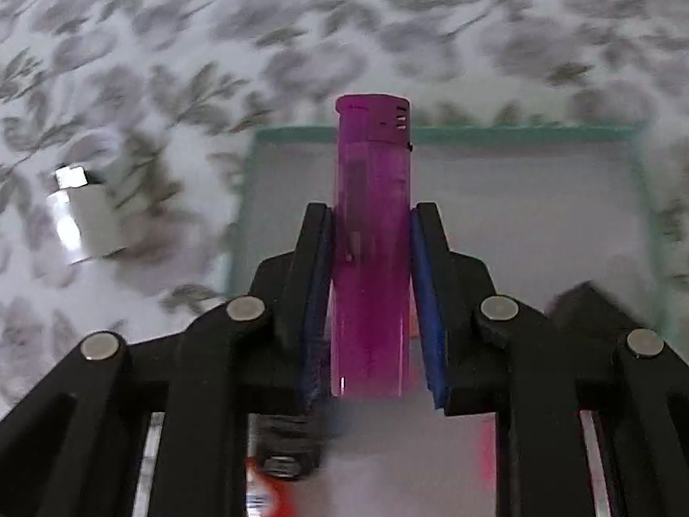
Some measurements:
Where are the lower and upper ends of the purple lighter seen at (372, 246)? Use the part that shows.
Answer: (369, 396) and (374, 95)
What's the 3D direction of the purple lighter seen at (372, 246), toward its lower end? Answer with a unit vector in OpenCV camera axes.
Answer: [-0.02, 1.00, 0.02]
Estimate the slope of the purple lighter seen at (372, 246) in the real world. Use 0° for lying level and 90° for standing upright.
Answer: 17°.
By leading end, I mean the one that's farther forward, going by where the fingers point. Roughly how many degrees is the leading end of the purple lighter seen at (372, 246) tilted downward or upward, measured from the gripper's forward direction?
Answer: 56° up.
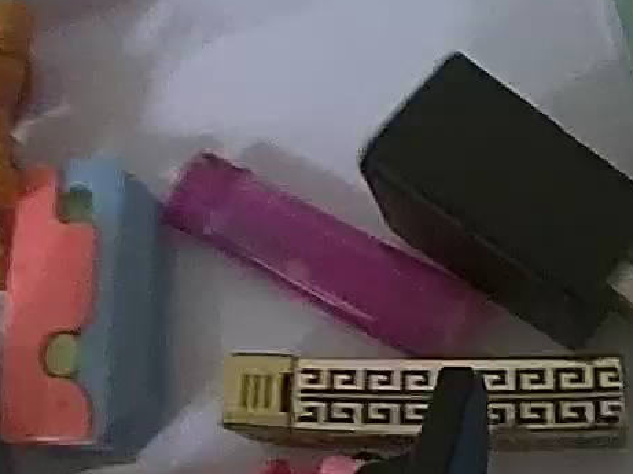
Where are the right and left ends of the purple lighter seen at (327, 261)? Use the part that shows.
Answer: (481, 344) and (178, 174)
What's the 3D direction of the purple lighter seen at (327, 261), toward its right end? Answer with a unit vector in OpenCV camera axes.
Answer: [0.79, 0.43, -0.44]
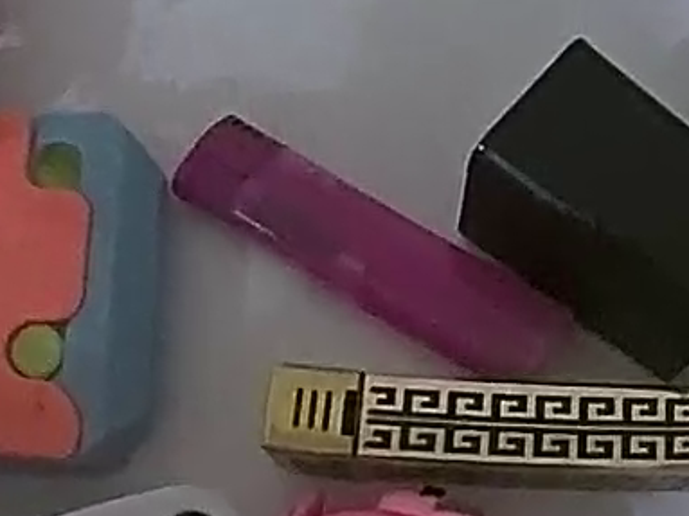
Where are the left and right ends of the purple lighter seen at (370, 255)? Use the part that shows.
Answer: (190, 145) and (553, 360)
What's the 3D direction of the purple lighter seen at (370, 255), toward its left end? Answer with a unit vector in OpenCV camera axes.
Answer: [-0.83, -0.50, 0.26]
